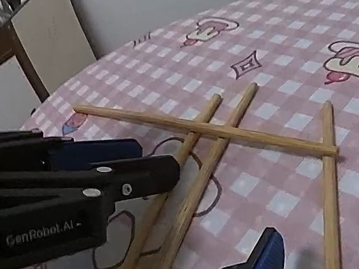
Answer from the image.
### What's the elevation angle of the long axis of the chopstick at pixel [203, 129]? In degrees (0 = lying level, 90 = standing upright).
0°.

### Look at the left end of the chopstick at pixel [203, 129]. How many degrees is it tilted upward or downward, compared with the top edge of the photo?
Upward by 10°.

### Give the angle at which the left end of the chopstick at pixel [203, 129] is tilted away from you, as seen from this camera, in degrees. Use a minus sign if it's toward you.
45

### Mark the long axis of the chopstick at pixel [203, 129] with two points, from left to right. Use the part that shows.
[73, 106] and [338, 152]

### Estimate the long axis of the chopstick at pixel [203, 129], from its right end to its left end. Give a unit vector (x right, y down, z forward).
[-0.74, -0.14, 0.66]

